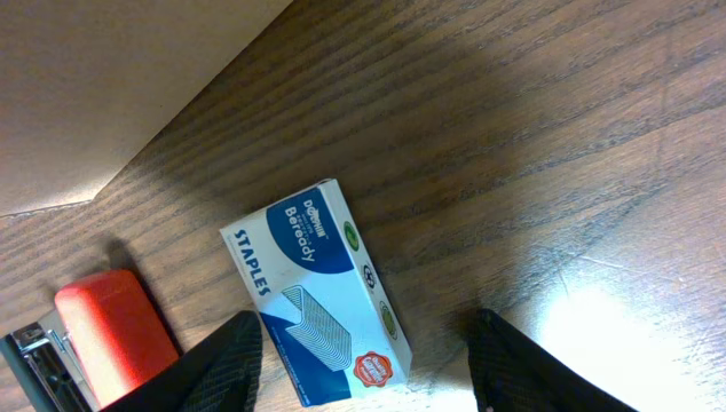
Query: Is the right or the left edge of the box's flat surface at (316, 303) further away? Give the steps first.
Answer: Normal (right, down, forward): (-0.21, 0.15, -0.97)
Result: The left edge.
